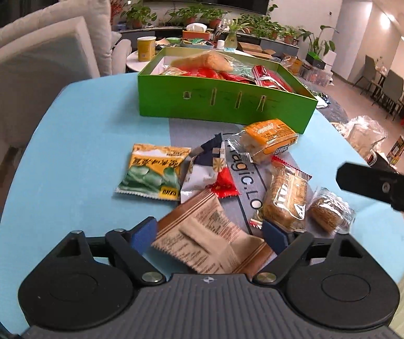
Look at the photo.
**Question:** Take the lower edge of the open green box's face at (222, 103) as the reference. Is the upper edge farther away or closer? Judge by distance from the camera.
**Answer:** closer

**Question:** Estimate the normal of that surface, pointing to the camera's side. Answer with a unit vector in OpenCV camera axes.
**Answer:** (-0.01, 0.73, -0.68)

